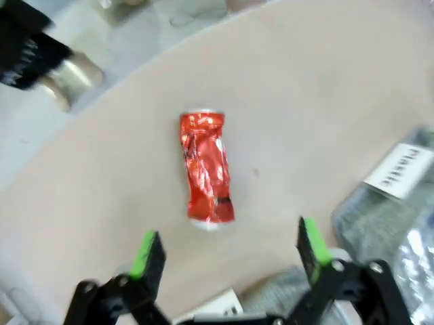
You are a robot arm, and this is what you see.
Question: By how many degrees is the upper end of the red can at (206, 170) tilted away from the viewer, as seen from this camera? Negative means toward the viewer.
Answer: -5

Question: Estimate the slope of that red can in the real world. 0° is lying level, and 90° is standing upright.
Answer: 3 deg

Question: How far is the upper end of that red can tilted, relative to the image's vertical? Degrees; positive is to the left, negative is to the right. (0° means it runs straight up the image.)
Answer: 8

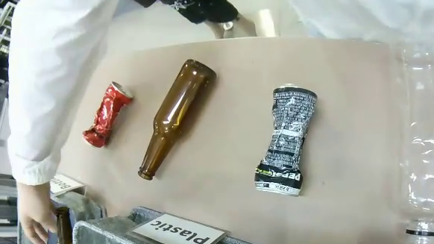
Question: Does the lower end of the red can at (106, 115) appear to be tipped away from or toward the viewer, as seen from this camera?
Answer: away

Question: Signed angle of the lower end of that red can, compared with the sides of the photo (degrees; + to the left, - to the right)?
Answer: 25

